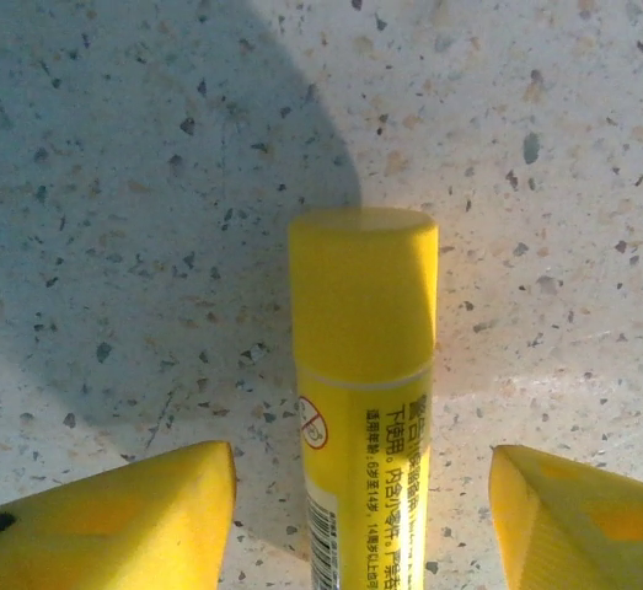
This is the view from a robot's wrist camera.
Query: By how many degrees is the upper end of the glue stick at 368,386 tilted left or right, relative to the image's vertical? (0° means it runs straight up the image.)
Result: left by 1°
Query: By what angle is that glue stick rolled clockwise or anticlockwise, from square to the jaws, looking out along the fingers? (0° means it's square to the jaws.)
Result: anticlockwise by 1°
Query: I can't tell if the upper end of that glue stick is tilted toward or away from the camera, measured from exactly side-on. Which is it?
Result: toward the camera
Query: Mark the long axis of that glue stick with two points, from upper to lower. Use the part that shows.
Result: 365,207 and 371,589
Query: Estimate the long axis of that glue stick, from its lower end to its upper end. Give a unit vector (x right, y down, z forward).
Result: (-0.04, -0.95, -0.29)
